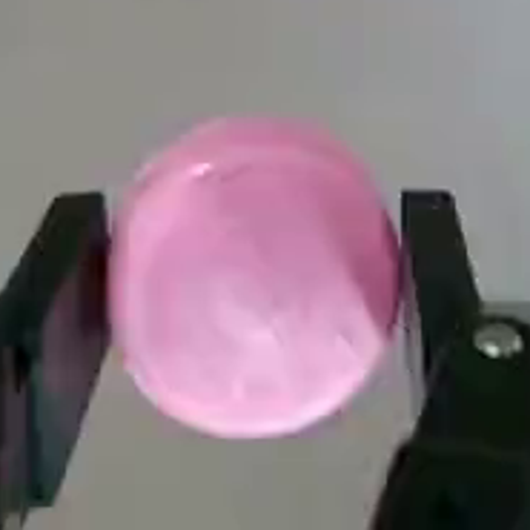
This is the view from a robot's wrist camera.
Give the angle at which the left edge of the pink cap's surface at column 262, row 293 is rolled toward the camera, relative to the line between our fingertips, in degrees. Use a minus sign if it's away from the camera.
1

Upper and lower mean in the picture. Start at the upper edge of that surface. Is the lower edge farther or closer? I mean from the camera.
Farther

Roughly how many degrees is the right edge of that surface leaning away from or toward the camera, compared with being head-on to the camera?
Toward the camera by 2°

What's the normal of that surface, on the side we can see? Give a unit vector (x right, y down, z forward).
x=-0.04, y=0.25, z=-0.97

